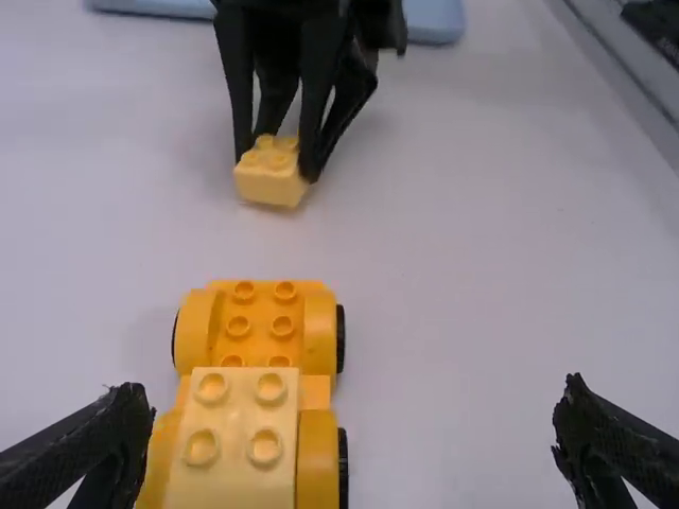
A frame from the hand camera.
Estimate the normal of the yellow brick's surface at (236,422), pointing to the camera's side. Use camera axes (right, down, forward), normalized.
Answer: [0.00, -0.68, -0.74]
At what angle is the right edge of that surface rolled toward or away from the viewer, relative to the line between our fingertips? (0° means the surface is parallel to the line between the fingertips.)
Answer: 2 deg away
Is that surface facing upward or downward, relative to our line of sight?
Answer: up
